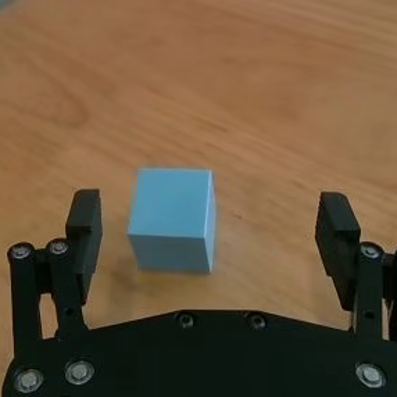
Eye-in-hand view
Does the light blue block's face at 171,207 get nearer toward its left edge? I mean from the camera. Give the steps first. Normal (right, down, forward): x=-0.10, y=-0.50, z=-0.86
Result: No.
